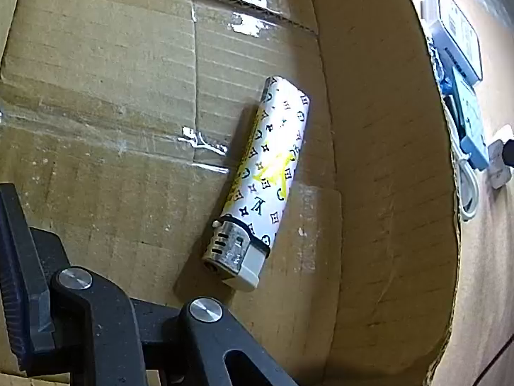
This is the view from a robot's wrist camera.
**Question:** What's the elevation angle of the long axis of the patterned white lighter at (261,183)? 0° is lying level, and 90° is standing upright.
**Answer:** 2 degrees

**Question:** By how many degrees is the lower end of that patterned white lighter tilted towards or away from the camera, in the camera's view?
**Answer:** 34 degrees towards the camera

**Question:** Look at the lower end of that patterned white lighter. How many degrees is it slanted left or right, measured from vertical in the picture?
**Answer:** 17 degrees left

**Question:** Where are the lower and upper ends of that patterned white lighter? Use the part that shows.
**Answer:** (223,285) and (288,78)

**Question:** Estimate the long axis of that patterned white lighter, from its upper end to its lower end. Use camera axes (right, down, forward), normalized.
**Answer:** x=-0.27, y=0.82, z=-0.51

